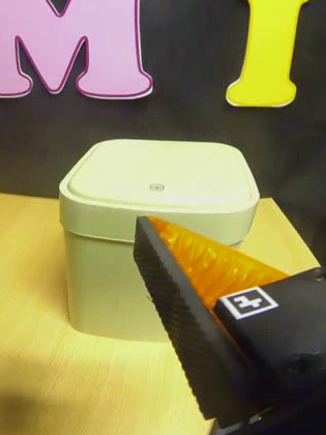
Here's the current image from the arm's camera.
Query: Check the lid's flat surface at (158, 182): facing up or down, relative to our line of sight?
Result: up
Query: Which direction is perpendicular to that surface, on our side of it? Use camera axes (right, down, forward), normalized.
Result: [0.08, -0.82, -0.56]
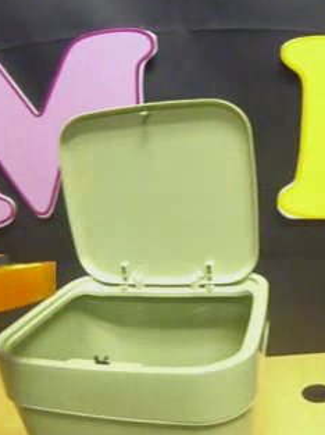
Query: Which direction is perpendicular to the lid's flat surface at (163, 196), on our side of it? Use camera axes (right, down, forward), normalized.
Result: [-0.32, 0.26, -0.91]
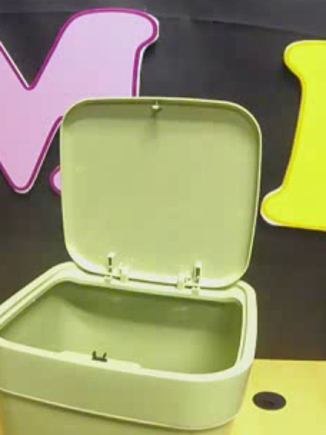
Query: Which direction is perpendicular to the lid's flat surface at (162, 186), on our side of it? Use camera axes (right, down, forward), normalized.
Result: [-0.25, 0.27, -0.93]
